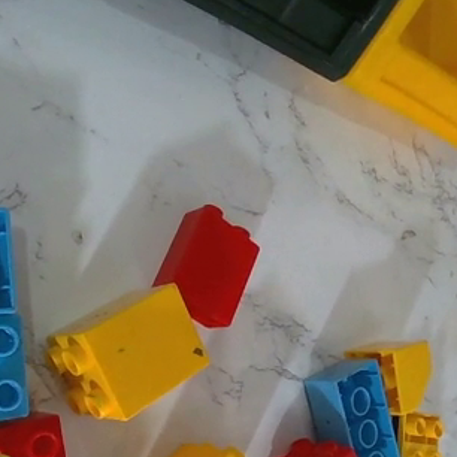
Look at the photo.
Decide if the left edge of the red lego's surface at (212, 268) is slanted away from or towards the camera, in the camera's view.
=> towards
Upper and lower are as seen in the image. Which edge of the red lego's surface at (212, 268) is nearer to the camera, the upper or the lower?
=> lower
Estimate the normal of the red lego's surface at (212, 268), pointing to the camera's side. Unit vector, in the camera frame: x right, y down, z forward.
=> (0.59, -0.18, -0.79)
